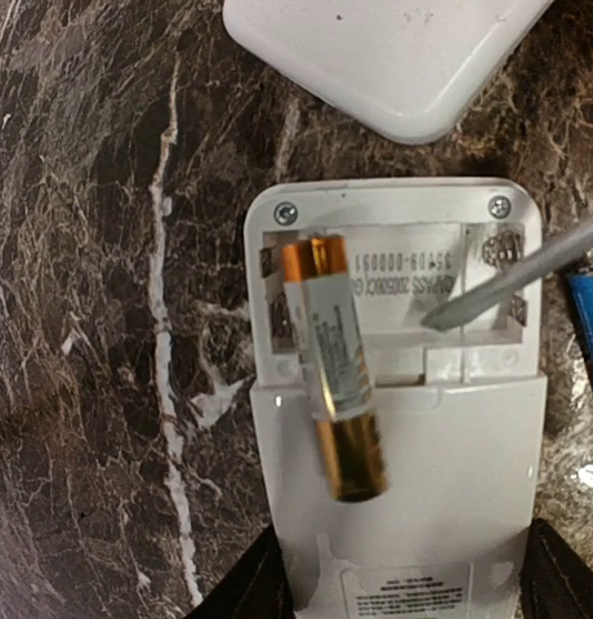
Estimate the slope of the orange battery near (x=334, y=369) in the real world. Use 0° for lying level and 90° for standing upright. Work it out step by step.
Ends: upper (x=310, y=237); lower (x=364, y=500)
Axis, lower to upper (right, down, forward): (-0.19, -0.98, -0.06)
Up: (-0.35, 0.20, -0.91)
Result: 5 degrees.
